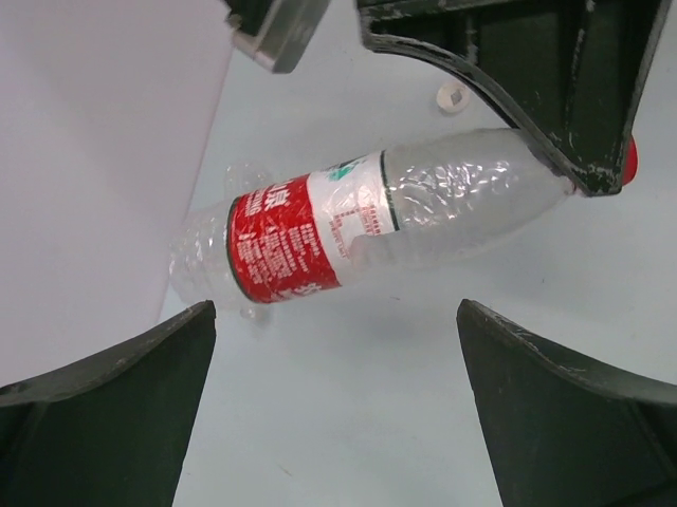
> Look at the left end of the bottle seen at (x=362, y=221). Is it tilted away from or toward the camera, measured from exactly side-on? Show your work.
Ends: left (x=170, y=278); right (x=568, y=160)
Axis, right to left (right, down, forward): (-0.94, 0.27, 0.21)
Result: away
